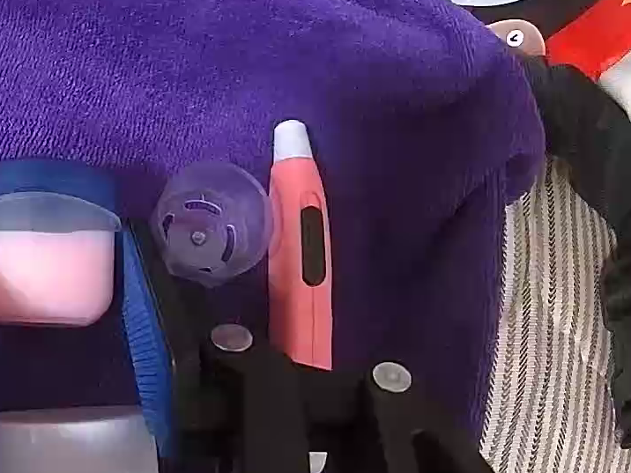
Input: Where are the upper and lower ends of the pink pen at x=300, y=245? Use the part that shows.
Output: x=292, y=119 and x=299, y=371
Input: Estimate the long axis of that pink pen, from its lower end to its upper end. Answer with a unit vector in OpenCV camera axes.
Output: (-0.07, -0.96, 0.25)
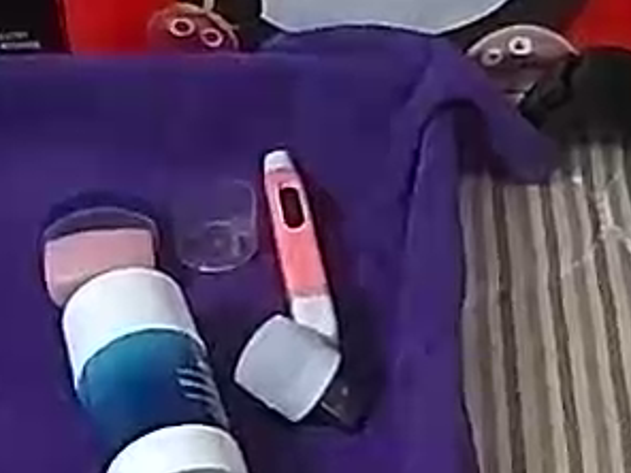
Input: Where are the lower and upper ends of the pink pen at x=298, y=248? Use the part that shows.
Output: x=320, y=345 and x=276, y=151
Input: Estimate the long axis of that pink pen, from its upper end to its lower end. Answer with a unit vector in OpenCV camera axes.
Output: (0.16, 0.65, -0.75)
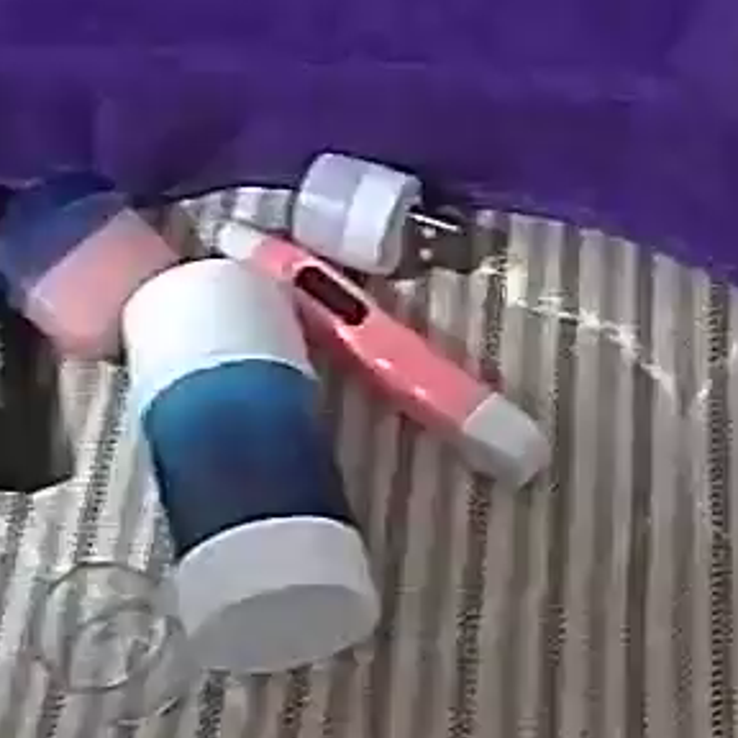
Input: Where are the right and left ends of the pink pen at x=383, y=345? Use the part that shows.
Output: x=538, y=474 and x=230, y=215
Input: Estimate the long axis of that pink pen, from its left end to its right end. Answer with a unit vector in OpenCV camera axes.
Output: (0.68, 0.58, -0.46)
